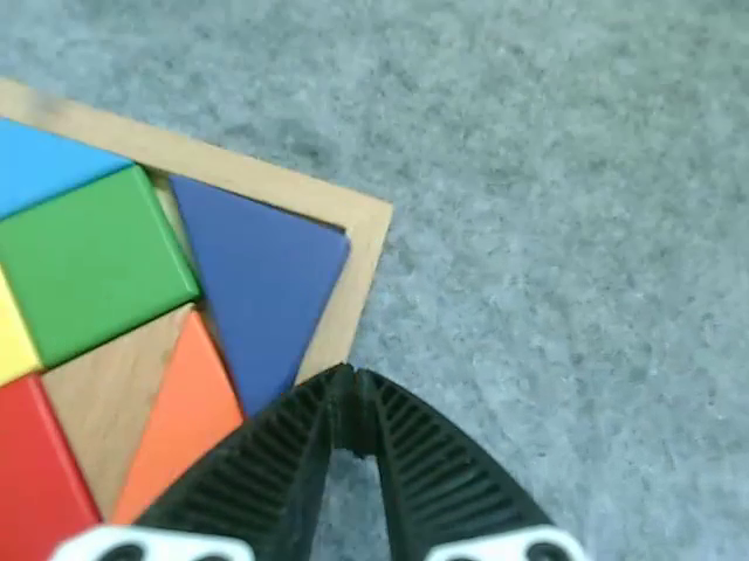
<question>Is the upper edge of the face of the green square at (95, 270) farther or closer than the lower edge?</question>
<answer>farther</answer>
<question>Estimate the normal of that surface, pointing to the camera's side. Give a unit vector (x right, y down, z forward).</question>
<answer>[0.09, -0.21, -0.97]</answer>
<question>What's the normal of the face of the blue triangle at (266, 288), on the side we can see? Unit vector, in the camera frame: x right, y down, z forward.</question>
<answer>[0.07, -0.23, -0.97]</answer>
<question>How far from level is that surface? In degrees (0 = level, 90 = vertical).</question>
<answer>1 degree</answer>
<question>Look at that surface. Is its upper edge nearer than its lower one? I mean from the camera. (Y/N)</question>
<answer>N</answer>
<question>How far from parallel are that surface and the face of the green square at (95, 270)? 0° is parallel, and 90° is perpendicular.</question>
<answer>1 degree</answer>
